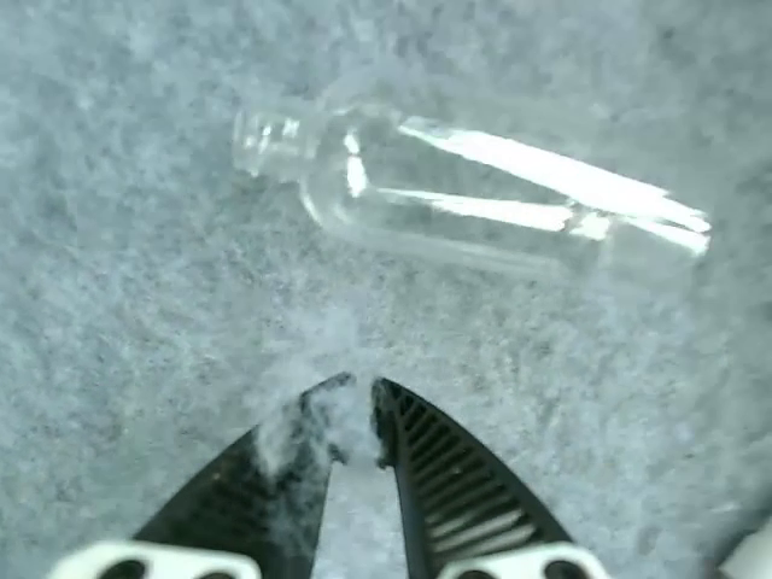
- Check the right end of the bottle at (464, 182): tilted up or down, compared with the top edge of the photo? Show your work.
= Ends: right (710, 237); left (234, 129)
Result: down
